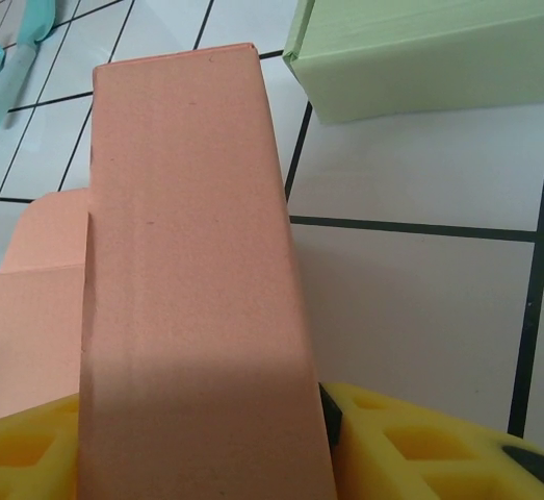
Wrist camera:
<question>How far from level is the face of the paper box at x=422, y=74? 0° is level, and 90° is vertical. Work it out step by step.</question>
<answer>Normal (right, down, forward): (-0.28, 0.92, -0.29)
Up: (-0.44, -0.33, -0.84)
Result: 87°</answer>
